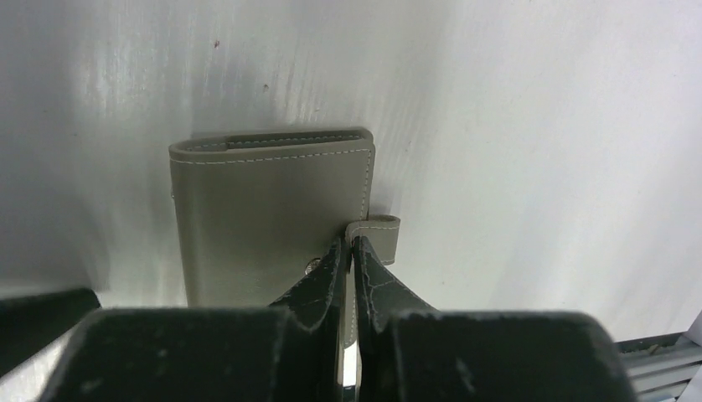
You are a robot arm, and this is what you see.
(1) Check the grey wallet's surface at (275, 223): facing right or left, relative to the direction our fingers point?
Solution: Right
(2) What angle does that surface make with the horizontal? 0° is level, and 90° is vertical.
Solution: 1 deg
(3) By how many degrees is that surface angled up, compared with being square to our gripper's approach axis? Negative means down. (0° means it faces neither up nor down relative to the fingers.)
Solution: 26
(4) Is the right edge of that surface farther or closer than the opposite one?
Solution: Farther
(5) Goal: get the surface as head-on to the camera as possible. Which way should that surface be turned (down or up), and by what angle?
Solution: Turn it 26 deg up
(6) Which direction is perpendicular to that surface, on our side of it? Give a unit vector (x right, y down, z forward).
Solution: (0.36, 0.39, -0.85)
